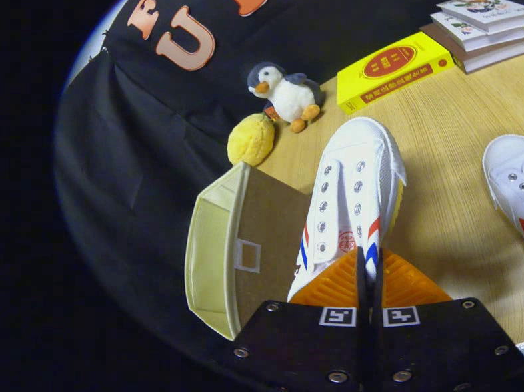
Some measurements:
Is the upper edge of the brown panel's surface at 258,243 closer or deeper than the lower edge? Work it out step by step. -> Normal (right, down, forward): x=0.55, y=-0.29, z=-0.79
Result: deeper
